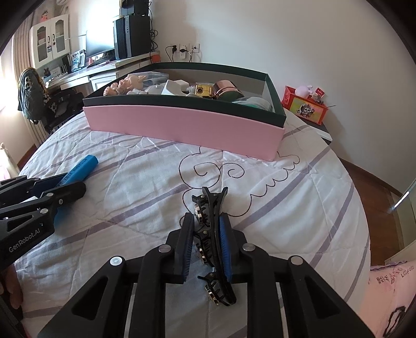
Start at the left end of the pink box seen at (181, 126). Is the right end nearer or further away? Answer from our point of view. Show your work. Ends: right (280, 149); left (82, 116)
Axis, left to right (right, down, forward): (0.97, 0.23, -0.10)
Result: Nearer.
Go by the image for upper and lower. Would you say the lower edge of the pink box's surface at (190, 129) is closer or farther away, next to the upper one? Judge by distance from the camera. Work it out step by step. Normal (right, down, forward): (-0.24, 0.68, -0.69)
Result: Farther away.
